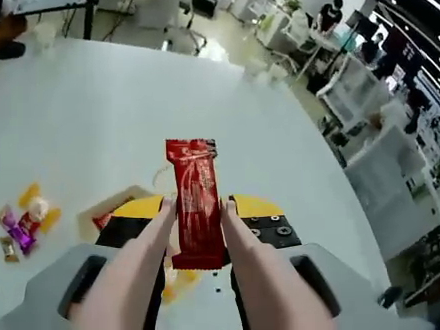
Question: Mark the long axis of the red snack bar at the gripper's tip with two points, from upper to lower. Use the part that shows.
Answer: (189, 138) and (205, 270)

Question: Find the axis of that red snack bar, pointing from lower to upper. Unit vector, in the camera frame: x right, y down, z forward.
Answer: x=-0.18, y=-0.89, z=0.42

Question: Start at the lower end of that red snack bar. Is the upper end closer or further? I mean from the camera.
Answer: Further.

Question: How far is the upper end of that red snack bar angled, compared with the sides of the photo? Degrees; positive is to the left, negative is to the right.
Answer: 7

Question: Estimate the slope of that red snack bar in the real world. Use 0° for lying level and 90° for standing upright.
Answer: 3°.

